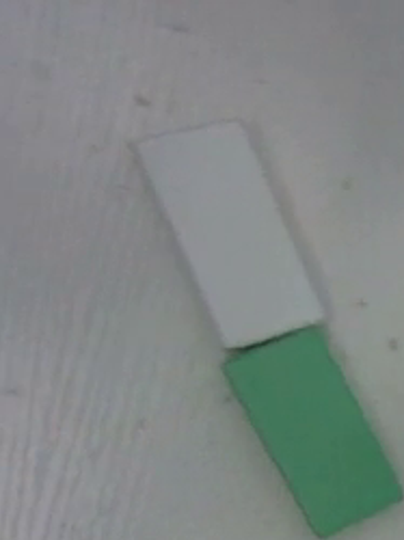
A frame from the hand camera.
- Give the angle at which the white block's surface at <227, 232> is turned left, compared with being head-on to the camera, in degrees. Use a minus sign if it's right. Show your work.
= Normal (right, down, forward): (-0.03, -0.20, -0.98)
Result: 0
